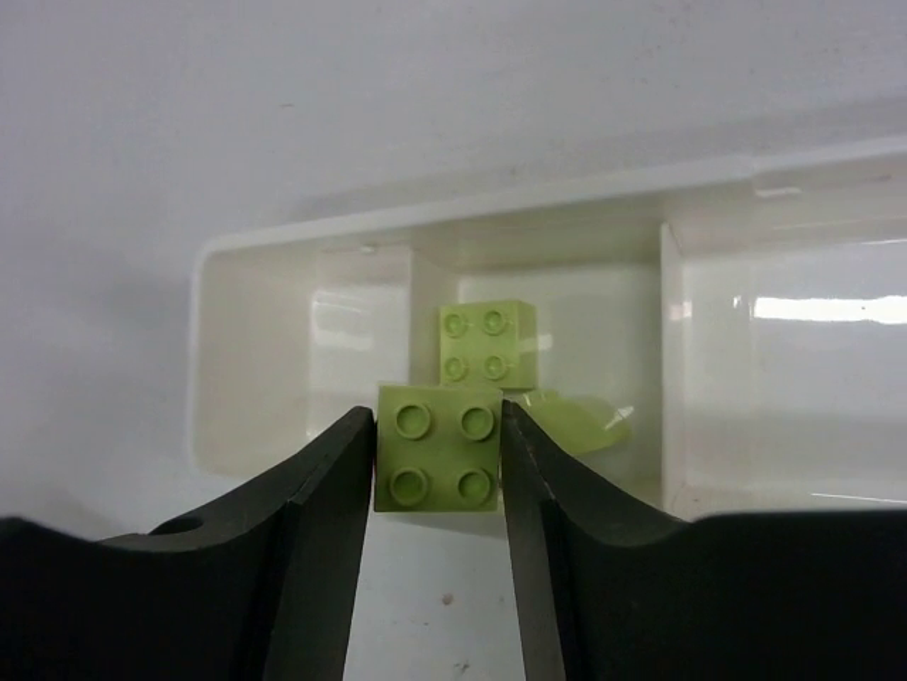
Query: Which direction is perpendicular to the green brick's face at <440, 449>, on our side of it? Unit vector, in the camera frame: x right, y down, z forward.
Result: (0.05, -0.05, -1.00)
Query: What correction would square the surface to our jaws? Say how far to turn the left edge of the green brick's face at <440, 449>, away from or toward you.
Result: turn it away from me by 4°
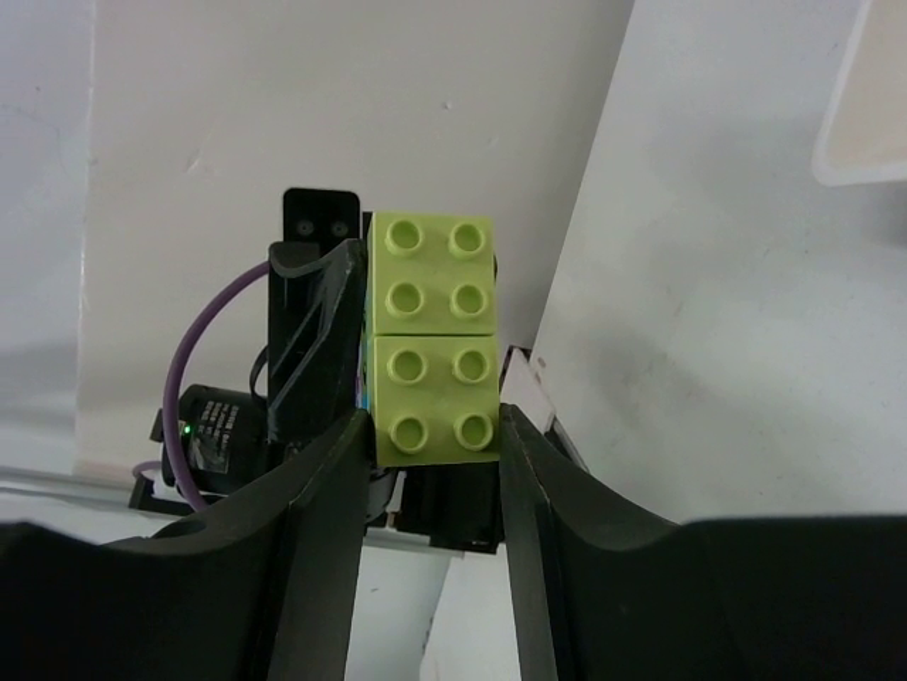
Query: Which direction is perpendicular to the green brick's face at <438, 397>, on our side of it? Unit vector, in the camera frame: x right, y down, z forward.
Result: (0.14, -0.16, -0.98)
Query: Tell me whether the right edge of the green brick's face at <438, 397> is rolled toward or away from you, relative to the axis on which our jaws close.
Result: away from me
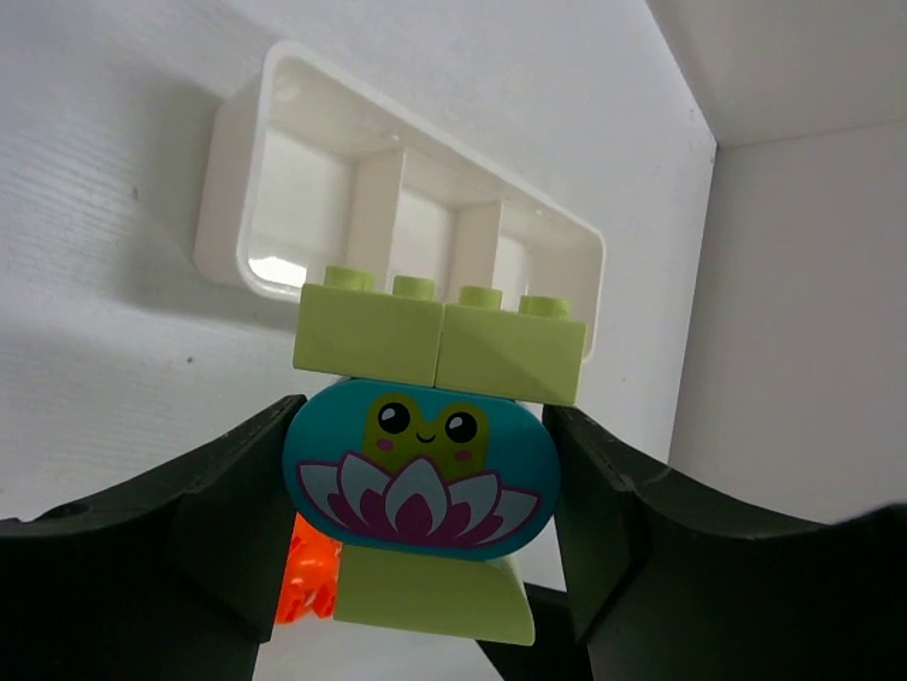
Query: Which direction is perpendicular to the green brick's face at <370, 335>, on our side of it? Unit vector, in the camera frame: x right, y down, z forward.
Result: (-0.02, 0.07, -1.00)
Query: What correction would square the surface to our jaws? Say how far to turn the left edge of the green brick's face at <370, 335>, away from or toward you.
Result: turn it toward me by 1°
